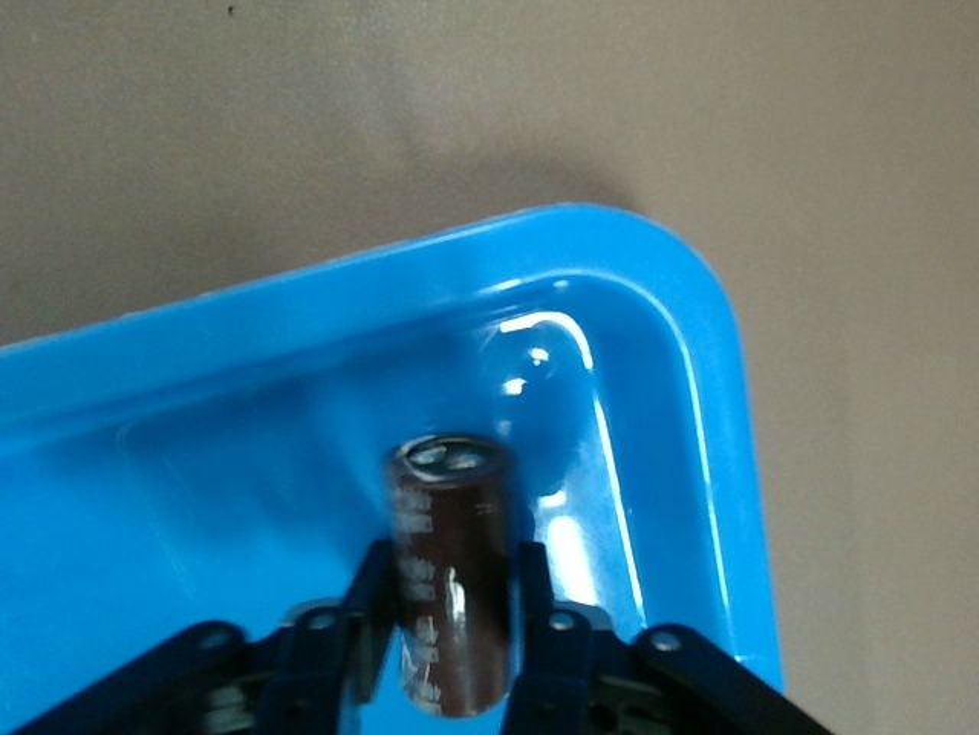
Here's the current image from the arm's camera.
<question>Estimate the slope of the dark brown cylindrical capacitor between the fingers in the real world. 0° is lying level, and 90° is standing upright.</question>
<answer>4 deg.</answer>
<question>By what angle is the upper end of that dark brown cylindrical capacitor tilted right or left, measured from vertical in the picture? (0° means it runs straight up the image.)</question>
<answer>3 deg left.</answer>
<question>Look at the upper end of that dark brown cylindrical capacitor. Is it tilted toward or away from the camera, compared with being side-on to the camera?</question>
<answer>Toward the camera.</answer>
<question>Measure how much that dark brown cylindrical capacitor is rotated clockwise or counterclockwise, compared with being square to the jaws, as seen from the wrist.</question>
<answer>1 deg counterclockwise.</answer>
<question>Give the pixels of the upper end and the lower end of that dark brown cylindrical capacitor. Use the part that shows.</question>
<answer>(444, 436) and (457, 716)</answer>
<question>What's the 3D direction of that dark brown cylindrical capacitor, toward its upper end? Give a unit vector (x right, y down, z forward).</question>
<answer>[-0.03, -0.98, -0.18]</answer>
